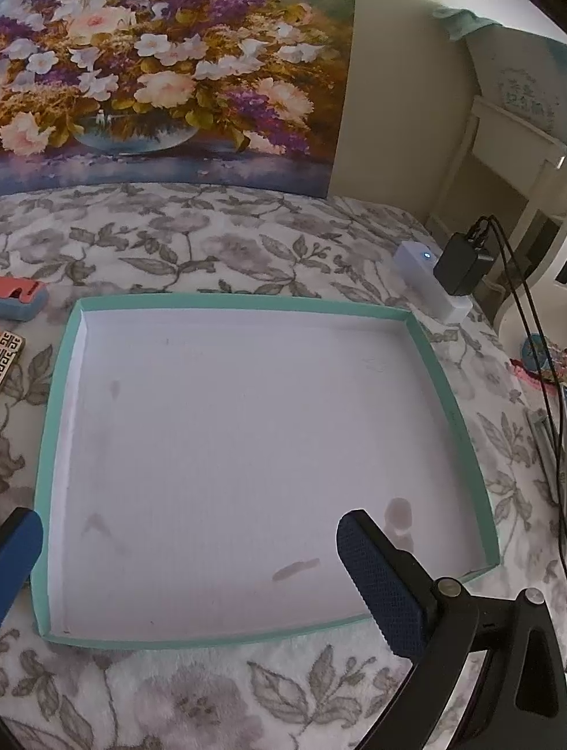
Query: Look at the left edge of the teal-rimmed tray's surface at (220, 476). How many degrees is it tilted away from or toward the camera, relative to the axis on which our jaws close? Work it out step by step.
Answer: Normal (right, down, forward): [0.26, -0.58, -0.77]
Line between the fingertips: [0.96, 0.02, 0.27]
Result: 2 deg toward
